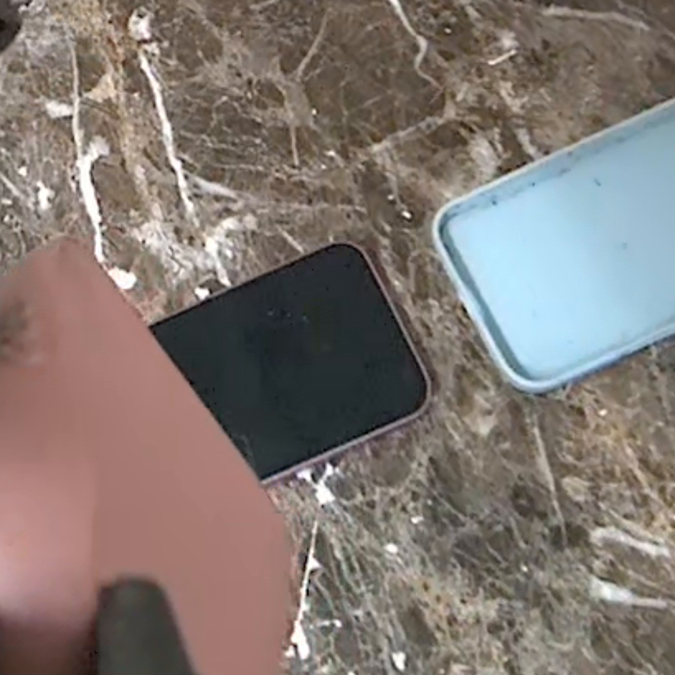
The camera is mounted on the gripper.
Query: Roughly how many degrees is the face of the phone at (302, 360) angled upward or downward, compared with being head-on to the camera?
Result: upward by 16 deg
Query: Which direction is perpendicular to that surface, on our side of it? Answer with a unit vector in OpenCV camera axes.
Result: (-0.06, -0.28, -0.96)
